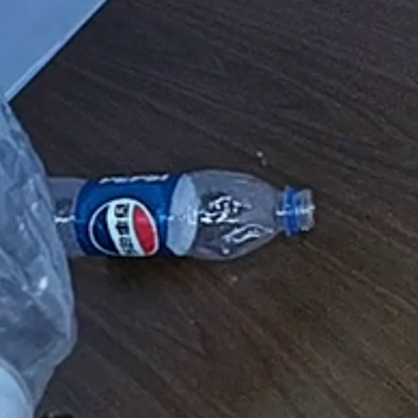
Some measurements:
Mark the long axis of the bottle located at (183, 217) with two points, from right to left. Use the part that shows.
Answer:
(313, 210) and (52, 220)
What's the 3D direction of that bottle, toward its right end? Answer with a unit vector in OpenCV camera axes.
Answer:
[0.99, -0.03, -0.16]
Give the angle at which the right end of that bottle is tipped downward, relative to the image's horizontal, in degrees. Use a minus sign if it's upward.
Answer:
-2
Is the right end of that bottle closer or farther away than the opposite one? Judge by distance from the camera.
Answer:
Closer
